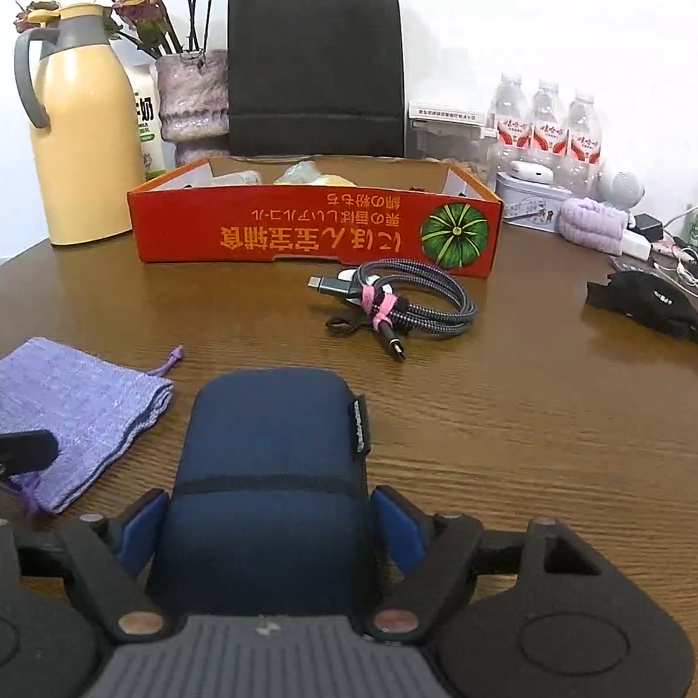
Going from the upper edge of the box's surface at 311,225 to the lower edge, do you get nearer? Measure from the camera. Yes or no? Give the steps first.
Normal (right, down, forward): (-0.05, 0.57, -0.82)
Result: no
